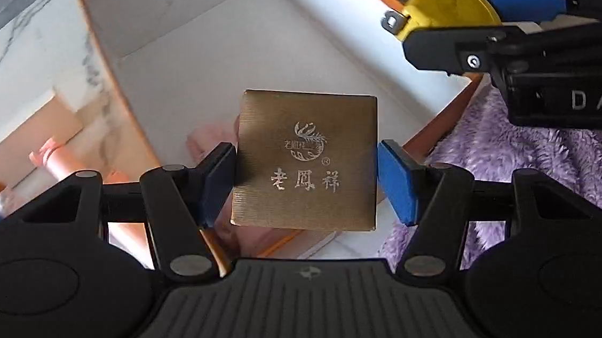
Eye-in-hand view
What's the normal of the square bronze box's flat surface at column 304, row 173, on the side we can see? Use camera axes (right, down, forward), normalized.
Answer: [-0.08, -0.11, -0.99]
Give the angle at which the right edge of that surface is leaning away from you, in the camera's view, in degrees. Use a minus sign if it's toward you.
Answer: -4
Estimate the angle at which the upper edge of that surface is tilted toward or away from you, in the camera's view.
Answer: 6 degrees away from me
